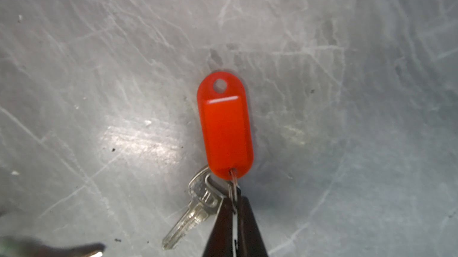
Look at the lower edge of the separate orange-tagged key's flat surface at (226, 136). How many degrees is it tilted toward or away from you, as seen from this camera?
Away from me by 24 degrees
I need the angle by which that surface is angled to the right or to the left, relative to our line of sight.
0 degrees
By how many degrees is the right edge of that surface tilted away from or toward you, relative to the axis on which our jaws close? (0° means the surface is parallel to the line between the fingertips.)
Away from me by 2 degrees
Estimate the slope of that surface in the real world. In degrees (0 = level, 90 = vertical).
1 degree
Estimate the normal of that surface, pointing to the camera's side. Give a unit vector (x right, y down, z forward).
[0.01, 0.37, -0.93]
